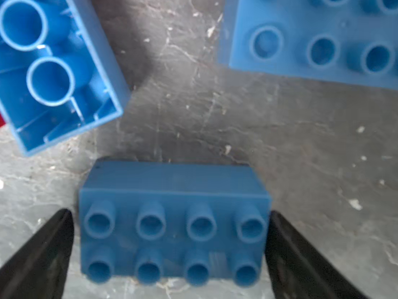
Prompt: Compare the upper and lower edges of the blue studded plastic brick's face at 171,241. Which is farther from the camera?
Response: The lower edge.

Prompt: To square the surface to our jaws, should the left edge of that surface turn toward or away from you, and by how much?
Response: Turn it 1 deg away from me.

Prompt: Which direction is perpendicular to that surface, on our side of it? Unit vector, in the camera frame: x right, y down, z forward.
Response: (0.12, 0.36, -0.92)

